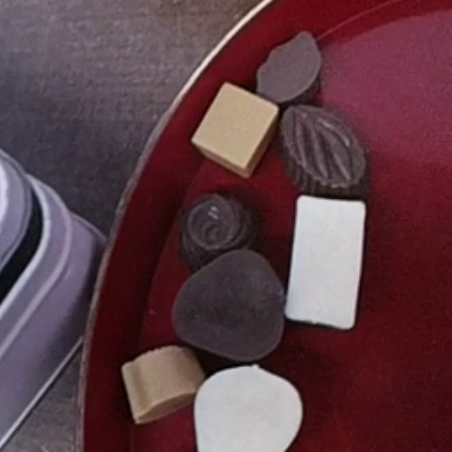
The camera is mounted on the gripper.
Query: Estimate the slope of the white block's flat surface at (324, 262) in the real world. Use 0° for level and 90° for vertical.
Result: 1 deg
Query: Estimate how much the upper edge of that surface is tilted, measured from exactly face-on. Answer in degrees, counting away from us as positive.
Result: 14
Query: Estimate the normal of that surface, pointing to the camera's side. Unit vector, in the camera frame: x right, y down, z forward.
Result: x=-0.12, y=-0.29, z=-0.95
